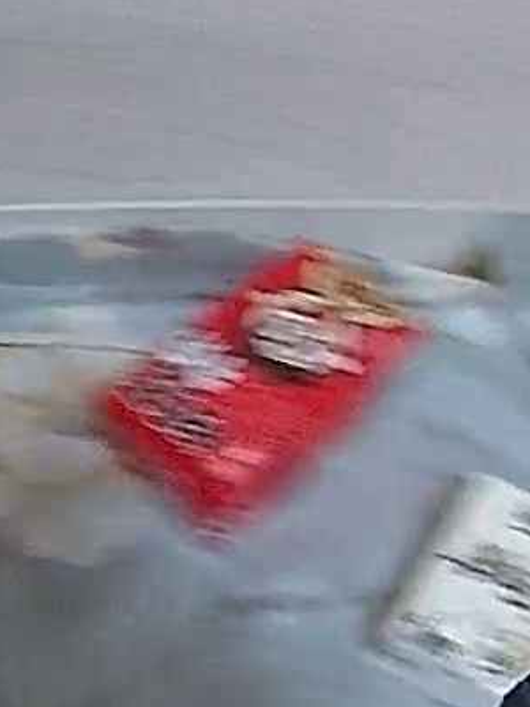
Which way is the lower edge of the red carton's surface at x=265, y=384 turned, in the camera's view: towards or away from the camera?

towards the camera

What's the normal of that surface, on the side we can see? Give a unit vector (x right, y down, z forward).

(0.14, -0.53, -0.83)

